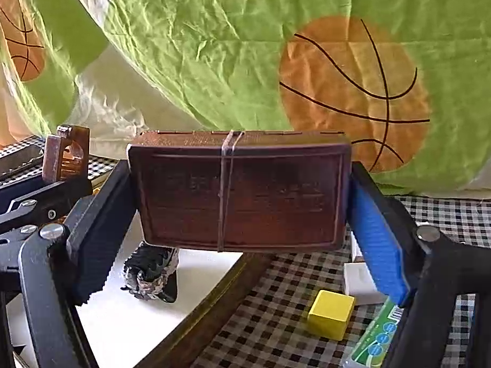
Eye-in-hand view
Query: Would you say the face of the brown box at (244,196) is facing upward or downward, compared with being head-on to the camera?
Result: down
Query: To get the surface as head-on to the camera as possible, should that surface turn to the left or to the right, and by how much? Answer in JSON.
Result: {"turn": "right", "degrees": 6}
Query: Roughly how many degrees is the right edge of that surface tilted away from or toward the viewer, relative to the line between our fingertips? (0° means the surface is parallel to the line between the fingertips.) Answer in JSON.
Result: {"direction": "toward", "degrees": 6}
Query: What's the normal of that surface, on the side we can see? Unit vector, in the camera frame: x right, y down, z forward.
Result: [-0.09, 0.41, -0.91]
